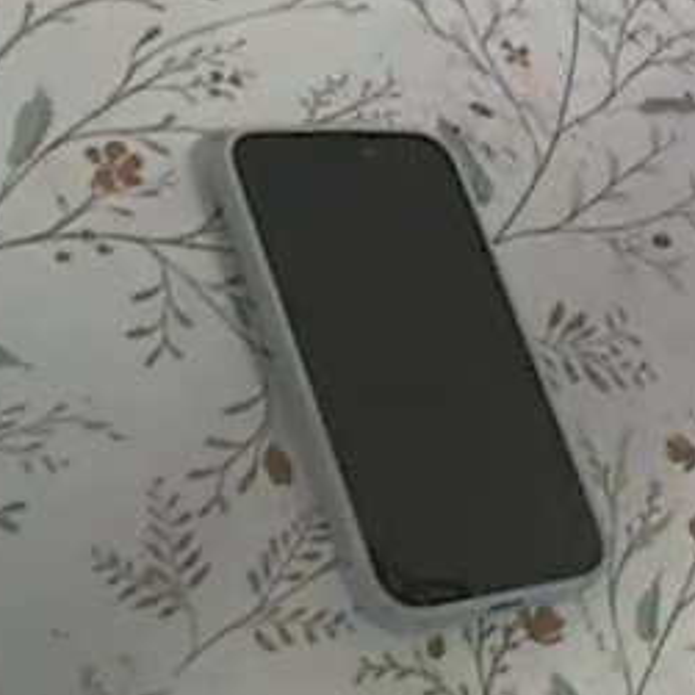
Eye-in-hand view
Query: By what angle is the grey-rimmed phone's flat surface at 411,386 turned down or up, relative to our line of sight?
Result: up by 36 degrees
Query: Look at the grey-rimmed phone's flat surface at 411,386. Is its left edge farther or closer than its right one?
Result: closer
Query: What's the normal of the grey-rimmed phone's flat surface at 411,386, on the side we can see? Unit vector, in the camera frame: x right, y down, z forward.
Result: [0.37, -0.55, -0.75]
